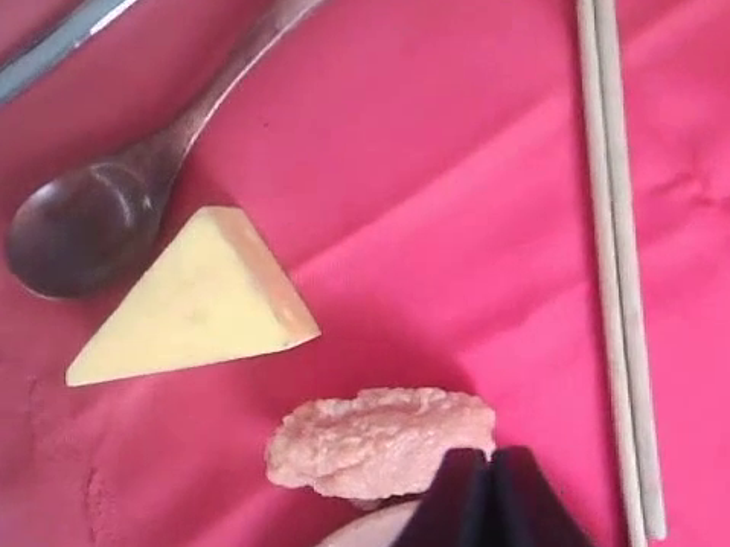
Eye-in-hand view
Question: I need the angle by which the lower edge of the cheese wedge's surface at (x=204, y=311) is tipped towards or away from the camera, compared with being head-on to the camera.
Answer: 7° away

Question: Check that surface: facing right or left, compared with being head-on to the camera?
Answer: left

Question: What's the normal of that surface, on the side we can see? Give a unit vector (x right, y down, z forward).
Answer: [-0.24, 0.07, -0.97]

